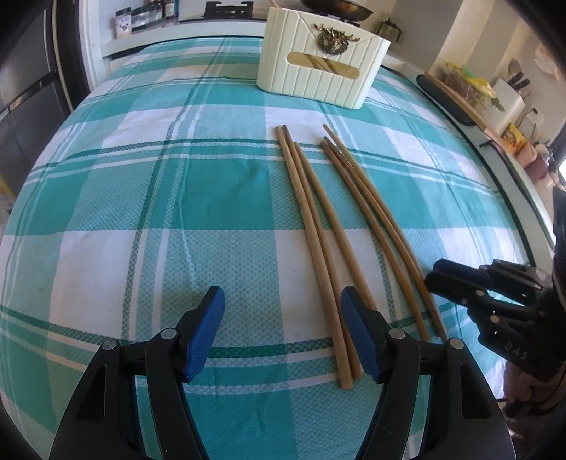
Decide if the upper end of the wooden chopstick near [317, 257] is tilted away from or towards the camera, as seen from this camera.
Away.
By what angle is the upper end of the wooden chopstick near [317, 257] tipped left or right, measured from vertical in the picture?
Left by 15°.
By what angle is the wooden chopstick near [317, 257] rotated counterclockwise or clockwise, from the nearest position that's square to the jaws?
Counterclockwise by 15°.
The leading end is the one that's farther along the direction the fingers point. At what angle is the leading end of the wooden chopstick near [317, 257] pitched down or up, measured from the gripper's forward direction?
Up by 48°.
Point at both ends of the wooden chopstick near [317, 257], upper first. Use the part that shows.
[278, 126] and [349, 388]
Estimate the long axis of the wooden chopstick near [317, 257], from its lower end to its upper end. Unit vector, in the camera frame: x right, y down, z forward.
x=-0.19, y=-0.87, z=0.46
